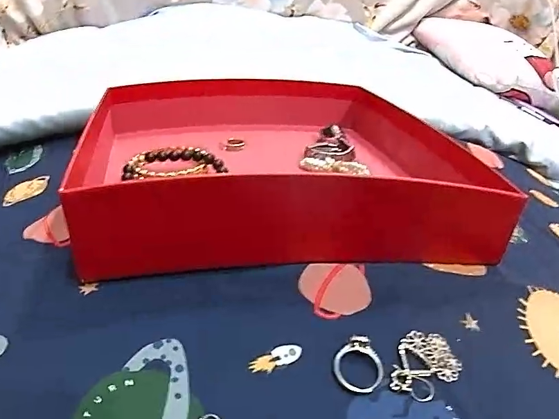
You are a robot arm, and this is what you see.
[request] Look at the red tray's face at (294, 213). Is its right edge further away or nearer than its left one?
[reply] further away
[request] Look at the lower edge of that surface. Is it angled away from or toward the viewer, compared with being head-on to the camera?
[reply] away
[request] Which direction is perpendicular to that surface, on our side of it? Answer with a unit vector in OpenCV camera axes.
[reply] x=0.24, y=0.50, z=-0.83
